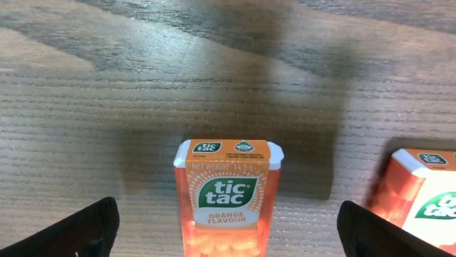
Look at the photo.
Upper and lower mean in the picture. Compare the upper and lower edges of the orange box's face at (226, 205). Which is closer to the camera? upper
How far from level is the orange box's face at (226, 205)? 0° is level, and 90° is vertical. 2 degrees
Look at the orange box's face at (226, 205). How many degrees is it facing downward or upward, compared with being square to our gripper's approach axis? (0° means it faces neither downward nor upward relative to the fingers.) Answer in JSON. {"direction": "up", "degrees": 2}
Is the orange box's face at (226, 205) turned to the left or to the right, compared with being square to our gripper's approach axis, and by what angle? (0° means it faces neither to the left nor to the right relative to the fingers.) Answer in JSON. {"direction": "right", "degrees": 4}
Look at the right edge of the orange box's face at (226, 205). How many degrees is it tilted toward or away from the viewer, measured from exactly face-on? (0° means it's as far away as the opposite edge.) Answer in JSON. {"direction": "away", "degrees": 1}
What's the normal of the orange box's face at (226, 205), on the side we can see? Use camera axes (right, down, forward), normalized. (0.02, 0.42, -0.91)
